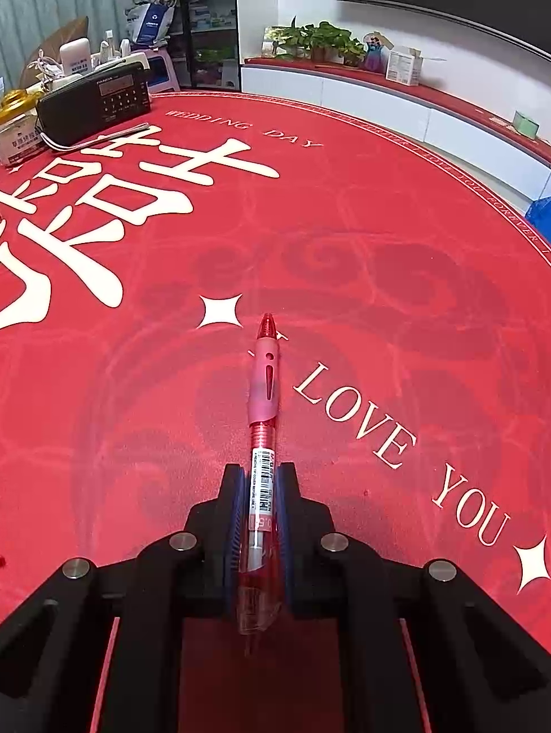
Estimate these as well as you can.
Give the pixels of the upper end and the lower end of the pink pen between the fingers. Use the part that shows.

(266, 313) and (258, 634)

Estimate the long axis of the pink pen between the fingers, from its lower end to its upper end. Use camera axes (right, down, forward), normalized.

x=0.00, y=-0.86, z=0.51

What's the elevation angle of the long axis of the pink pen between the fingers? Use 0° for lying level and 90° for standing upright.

1°

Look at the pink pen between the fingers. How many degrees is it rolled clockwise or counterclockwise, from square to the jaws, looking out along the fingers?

2° clockwise

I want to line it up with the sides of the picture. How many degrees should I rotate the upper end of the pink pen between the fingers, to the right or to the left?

Turn it 1° to the left

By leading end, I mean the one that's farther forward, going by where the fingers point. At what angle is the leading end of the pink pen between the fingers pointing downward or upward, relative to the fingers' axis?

47° upward

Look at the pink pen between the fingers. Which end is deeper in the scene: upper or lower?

The upper end

